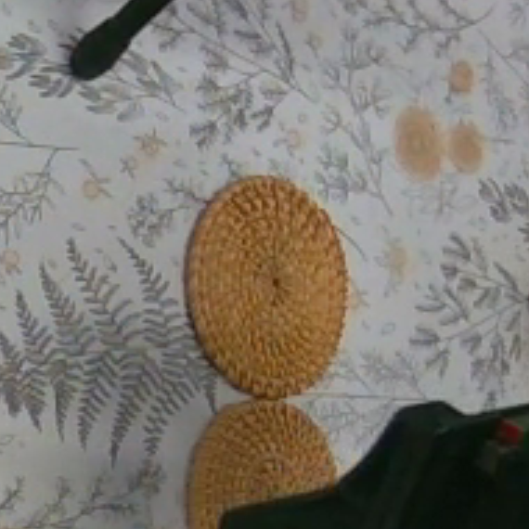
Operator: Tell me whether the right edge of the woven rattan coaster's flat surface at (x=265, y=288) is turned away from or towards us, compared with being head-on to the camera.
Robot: Away from us
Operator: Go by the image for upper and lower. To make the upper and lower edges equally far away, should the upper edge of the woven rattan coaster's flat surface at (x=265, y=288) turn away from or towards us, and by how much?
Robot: Turn it towards us by 12°
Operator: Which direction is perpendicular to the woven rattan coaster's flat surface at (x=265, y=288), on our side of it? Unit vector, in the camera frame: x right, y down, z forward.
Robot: (0.74, -0.15, -0.65)
